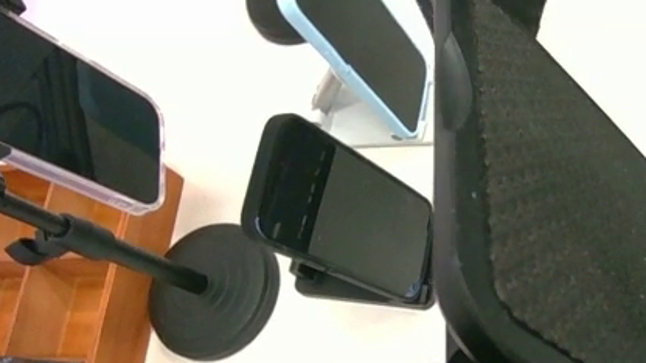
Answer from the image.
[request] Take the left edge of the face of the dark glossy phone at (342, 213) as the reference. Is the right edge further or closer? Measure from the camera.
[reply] further
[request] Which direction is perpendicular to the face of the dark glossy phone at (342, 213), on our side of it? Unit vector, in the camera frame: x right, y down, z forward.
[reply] x=0.72, y=-0.06, z=-0.70
